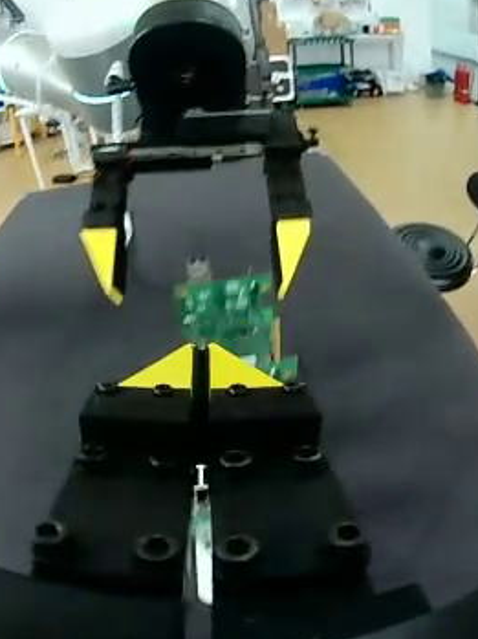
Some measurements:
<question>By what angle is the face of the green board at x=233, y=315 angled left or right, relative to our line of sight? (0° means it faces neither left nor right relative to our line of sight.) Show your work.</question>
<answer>Normal (right, down, forward): (0.12, 0.68, -0.73)
Result: right by 9 deg</answer>
